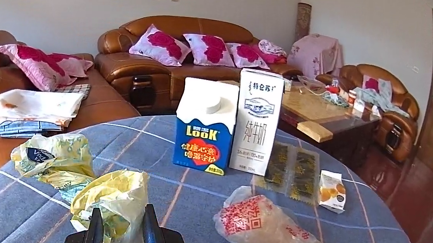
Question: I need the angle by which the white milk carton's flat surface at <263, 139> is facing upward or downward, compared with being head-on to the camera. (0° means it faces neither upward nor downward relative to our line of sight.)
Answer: Down by 22°.

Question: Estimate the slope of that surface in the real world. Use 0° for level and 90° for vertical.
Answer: 86°.

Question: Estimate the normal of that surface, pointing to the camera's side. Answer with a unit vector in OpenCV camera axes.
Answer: [-0.17, 0.31, -0.94]

